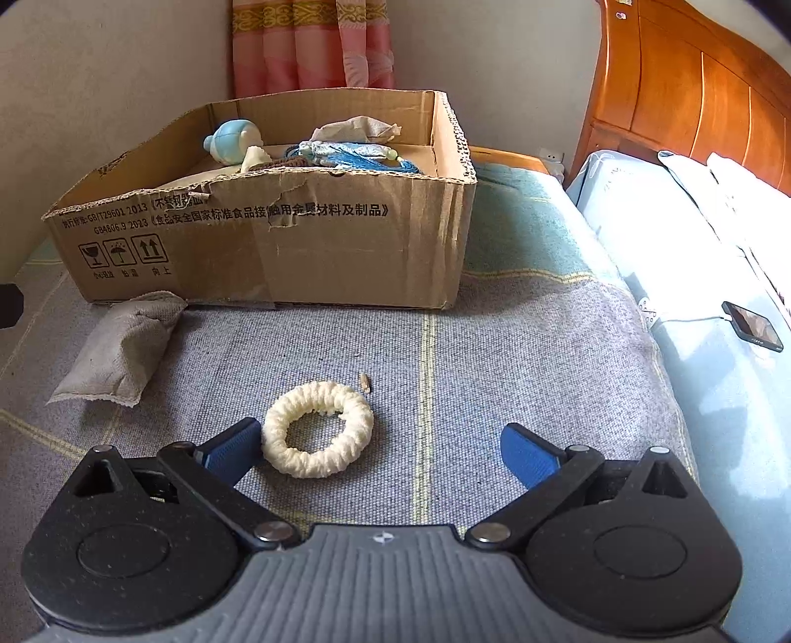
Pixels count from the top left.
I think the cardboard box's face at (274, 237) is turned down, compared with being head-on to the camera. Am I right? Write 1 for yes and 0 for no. 1
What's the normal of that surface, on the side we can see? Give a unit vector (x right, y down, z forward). x=-0.03, y=0.72, z=-0.69
